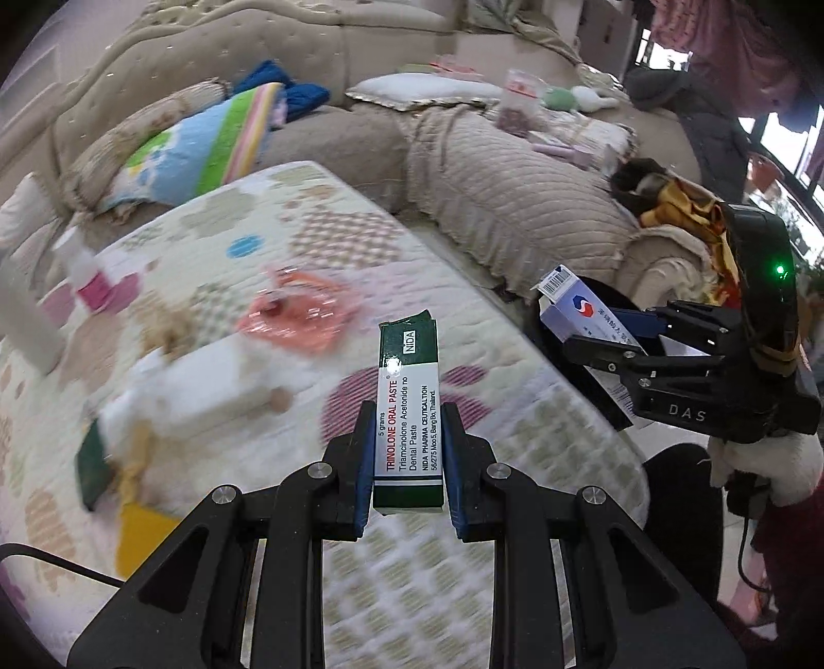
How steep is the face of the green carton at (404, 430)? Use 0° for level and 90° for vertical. 16 degrees
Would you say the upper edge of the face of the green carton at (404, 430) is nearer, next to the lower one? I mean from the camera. No
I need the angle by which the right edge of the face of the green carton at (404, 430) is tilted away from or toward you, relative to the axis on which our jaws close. Toward by 12 degrees
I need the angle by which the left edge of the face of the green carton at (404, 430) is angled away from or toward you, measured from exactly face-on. Away by 13 degrees
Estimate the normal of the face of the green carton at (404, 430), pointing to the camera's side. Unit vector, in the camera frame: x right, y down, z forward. x=-0.19, y=-0.61, z=-0.77
